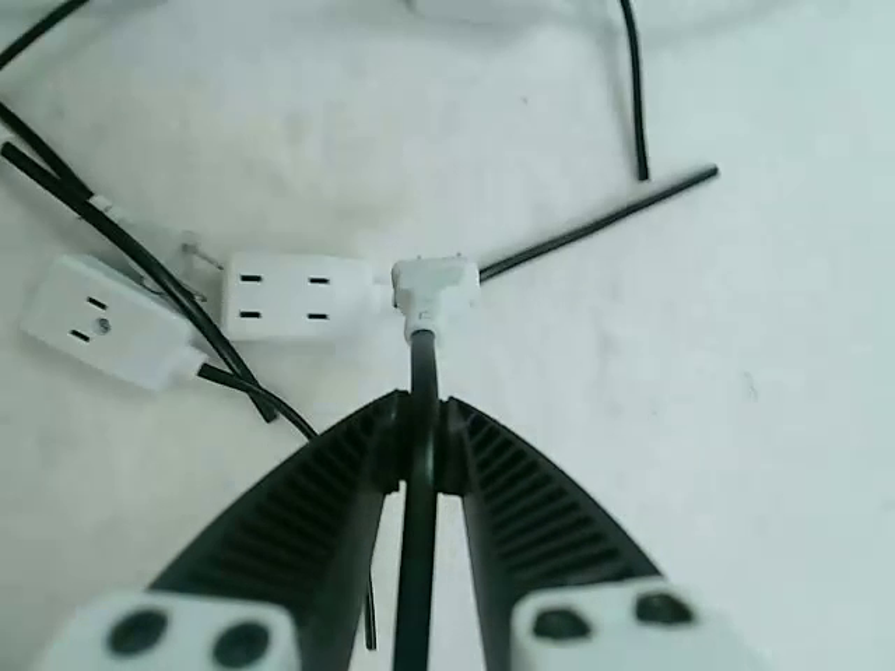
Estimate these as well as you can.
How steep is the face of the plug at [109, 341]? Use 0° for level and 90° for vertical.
2 degrees
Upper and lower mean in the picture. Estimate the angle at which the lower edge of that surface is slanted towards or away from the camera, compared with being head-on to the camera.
away by 4 degrees
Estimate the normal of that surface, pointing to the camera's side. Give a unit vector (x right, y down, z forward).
(0.07, 0.06, -1.00)
